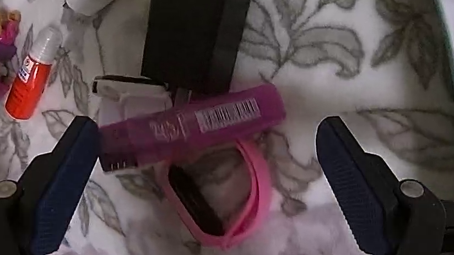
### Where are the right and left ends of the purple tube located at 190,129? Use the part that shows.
282,100 and 97,152

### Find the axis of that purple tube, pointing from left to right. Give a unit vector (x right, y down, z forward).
[0.89, -0.28, 0.35]

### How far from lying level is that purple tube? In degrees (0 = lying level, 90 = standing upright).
45°.

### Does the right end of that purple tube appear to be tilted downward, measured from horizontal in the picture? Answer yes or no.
No.

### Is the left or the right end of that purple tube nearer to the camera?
Left.

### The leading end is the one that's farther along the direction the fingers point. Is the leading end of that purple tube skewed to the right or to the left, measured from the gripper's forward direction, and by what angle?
67° right.

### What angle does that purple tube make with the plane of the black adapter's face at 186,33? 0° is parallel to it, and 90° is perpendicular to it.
49°.

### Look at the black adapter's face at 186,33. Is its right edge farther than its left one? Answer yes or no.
No.

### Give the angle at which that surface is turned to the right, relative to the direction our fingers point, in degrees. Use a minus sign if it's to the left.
-32

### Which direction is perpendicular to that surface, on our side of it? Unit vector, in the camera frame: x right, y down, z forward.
[-0.45, 0.17, -0.88]

